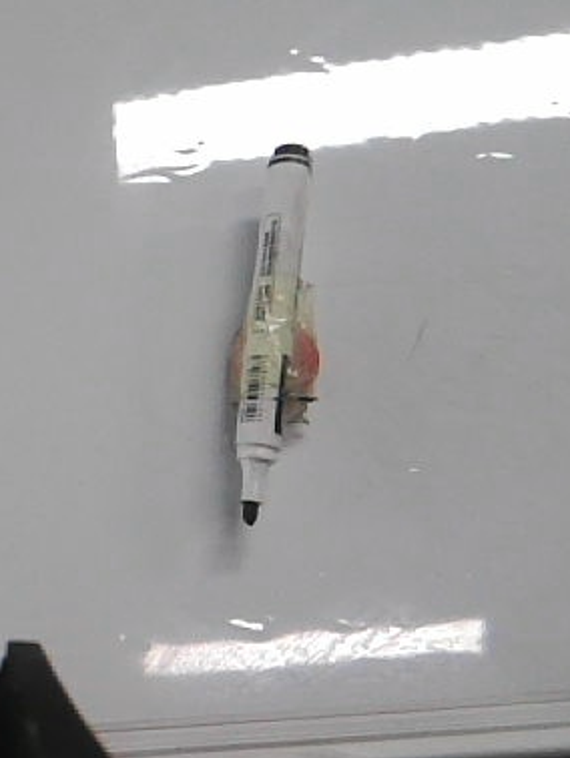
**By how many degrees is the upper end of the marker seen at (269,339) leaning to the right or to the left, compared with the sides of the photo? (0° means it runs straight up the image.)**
6° to the right.

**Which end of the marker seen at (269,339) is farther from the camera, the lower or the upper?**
The upper end.

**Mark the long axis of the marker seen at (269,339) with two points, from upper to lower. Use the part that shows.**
(290,145) and (249,524)

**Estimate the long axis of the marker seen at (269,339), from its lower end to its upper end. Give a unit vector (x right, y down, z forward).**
[0.08, -0.95, 0.30]

